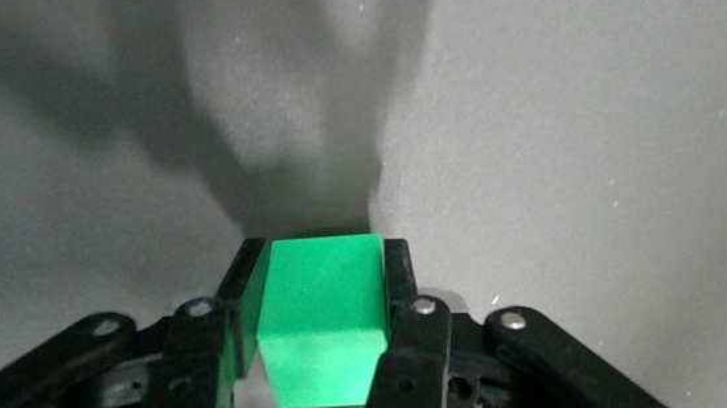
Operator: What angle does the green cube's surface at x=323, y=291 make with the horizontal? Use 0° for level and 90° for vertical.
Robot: 86 degrees
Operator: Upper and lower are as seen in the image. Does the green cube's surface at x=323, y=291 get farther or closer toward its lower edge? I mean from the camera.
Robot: closer
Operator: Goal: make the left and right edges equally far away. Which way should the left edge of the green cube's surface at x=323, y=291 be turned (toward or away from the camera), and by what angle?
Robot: turn it toward the camera by 4 degrees
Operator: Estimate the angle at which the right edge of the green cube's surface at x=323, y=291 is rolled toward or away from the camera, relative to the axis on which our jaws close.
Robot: 0 degrees
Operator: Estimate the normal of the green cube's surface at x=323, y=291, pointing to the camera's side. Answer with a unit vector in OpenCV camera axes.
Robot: x=0.00, y=-0.69, z=-0.73
